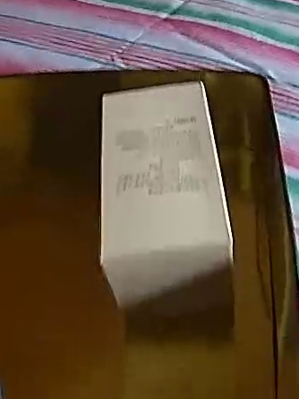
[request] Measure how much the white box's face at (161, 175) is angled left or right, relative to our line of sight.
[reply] 8 degrees left
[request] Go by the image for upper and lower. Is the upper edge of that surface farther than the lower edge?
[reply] yes
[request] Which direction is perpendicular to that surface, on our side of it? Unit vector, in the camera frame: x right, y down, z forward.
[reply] (-0.12, -0.64, -0.76)
